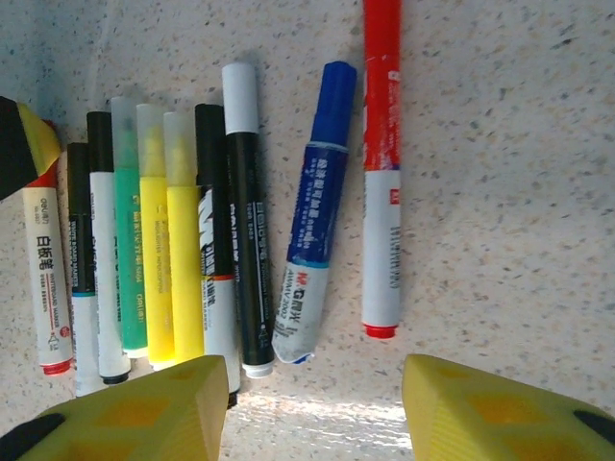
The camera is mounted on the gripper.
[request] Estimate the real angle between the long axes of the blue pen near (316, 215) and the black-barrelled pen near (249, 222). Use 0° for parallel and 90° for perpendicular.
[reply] 13 degrees
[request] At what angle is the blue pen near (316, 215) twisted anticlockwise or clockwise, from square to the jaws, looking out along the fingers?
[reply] 11 degrees clockwise
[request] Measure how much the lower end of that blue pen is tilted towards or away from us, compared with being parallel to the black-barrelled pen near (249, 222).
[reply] 1 degree away from us
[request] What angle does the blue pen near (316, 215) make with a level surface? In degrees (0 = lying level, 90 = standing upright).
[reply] 2 degrees
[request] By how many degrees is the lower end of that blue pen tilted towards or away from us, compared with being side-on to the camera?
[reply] 2 degrees away from us
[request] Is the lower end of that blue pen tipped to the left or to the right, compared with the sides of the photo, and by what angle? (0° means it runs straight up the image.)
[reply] 9 degrees to the left
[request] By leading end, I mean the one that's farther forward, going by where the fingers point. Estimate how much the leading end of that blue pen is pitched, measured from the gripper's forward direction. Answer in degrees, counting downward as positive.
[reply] -68
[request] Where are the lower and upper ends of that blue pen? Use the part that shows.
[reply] (292, 364) and (341, 61)
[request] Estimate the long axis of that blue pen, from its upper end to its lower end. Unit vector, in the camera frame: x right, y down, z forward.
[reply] x=-0.16, y=0.98, z=0.07
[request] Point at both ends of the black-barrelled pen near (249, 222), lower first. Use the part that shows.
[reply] (261, 377) and (237, 61)
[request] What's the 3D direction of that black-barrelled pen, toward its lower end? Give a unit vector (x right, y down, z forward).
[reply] x=0.07, y=1.00, z=0.04
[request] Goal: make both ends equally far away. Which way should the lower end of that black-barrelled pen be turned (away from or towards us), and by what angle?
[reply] 0 degrees
